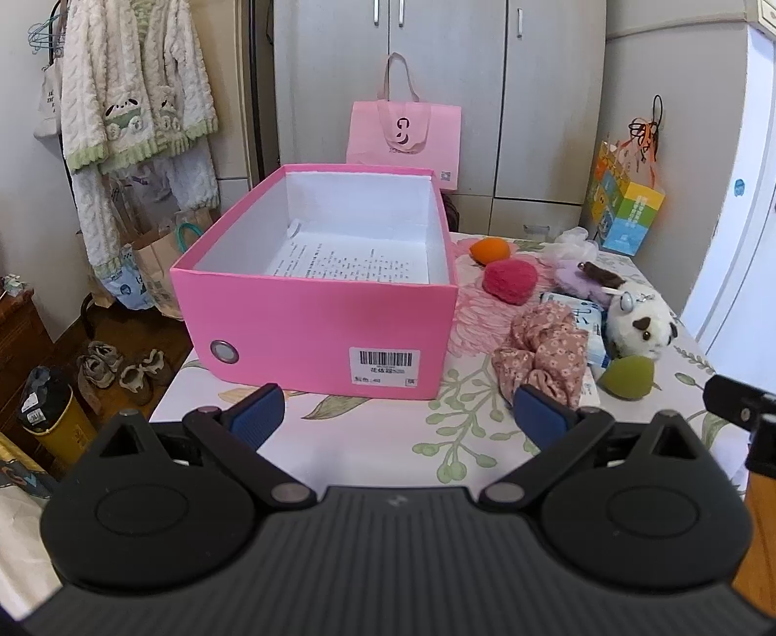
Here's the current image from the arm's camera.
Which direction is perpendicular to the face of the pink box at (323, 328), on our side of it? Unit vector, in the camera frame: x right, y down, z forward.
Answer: (-0.07, 0.62, -0.78)
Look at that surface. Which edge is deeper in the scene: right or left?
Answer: the left edge
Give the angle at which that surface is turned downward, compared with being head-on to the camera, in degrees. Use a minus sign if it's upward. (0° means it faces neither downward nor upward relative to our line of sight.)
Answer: 41
